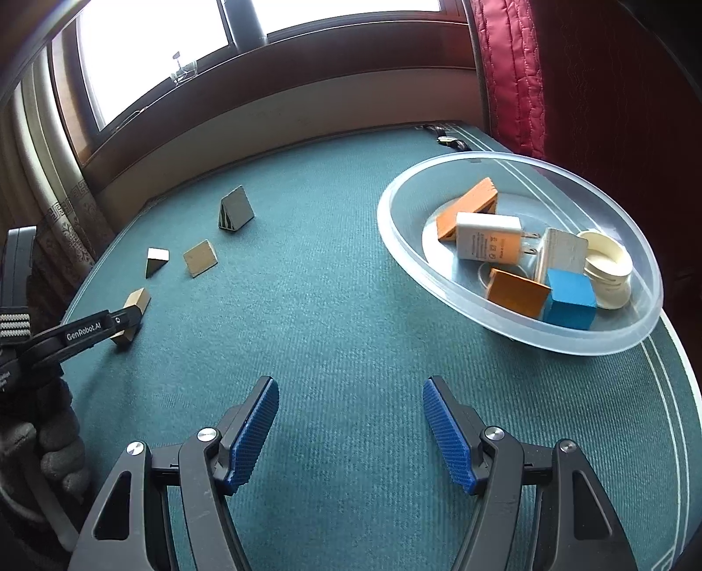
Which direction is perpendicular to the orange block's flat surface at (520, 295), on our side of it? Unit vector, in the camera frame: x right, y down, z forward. (-0.46, 0.63, -0.62)
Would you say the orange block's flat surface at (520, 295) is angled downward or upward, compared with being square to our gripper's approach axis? Down
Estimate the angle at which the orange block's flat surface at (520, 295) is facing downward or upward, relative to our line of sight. Down by 41°
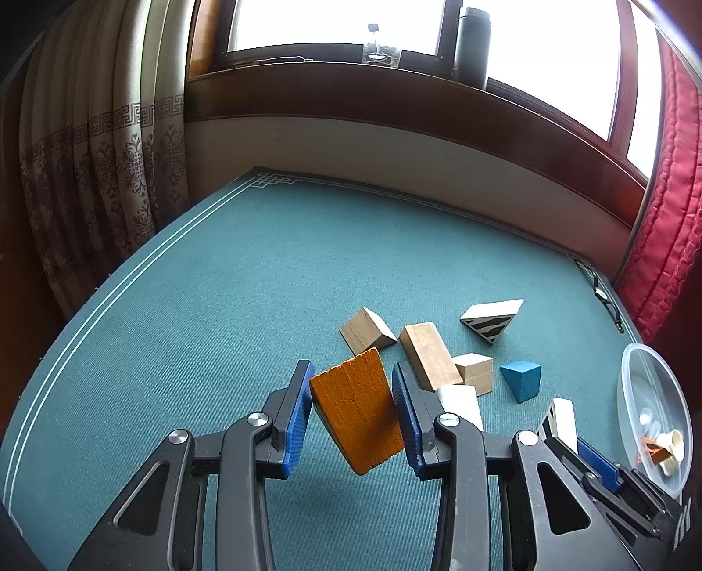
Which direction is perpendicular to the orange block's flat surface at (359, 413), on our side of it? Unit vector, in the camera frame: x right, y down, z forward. (0.32, 0.02, -0.95)
